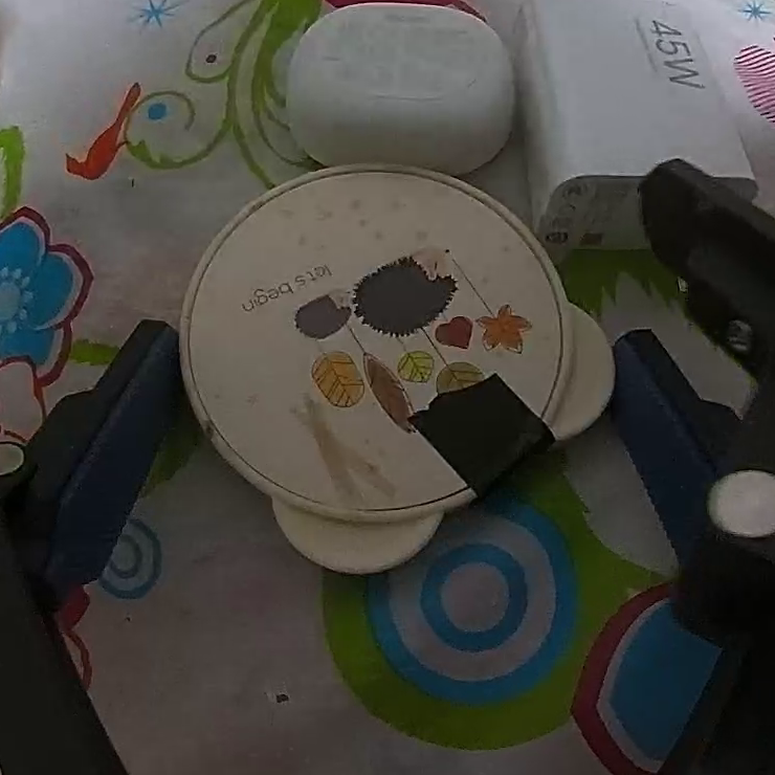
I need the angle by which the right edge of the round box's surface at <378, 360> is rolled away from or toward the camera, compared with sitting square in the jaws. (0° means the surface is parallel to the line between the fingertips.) 0°
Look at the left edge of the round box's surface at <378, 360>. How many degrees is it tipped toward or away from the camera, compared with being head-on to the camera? 0°
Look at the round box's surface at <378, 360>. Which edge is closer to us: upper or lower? the lower edge
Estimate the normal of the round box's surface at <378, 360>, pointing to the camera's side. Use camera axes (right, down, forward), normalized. [0.00, -0.29, -0.96]
